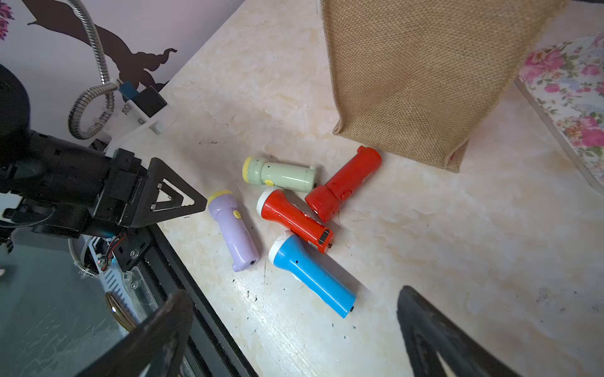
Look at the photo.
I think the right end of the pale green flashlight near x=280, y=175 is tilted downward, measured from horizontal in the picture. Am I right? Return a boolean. true
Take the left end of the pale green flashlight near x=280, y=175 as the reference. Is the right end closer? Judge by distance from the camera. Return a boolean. true
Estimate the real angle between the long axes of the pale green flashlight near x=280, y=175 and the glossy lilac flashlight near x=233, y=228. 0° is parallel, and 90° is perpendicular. 42°
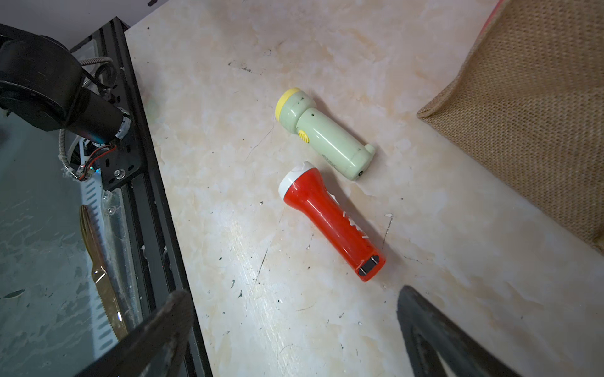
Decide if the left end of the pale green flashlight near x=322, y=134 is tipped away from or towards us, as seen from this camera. away from us
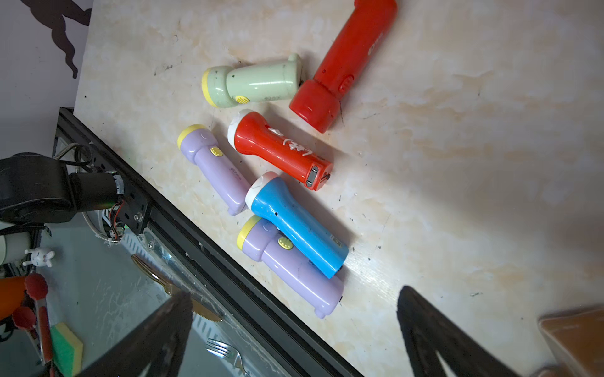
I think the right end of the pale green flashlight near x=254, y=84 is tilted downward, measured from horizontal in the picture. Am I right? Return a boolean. false
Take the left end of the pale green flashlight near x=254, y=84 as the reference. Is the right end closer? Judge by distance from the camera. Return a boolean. true
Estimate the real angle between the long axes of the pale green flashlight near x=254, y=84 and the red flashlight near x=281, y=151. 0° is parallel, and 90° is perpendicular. 28°
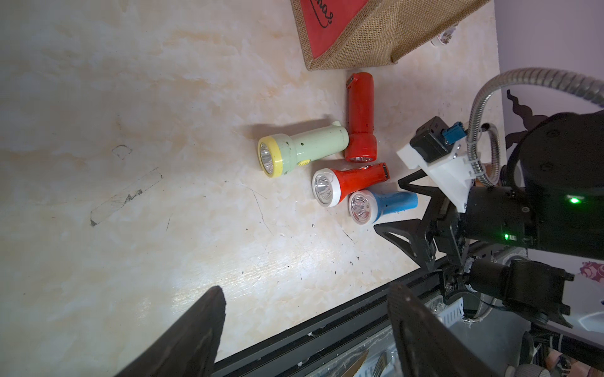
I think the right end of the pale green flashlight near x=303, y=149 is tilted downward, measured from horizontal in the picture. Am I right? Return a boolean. false
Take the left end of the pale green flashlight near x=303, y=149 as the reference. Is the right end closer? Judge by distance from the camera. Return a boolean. false
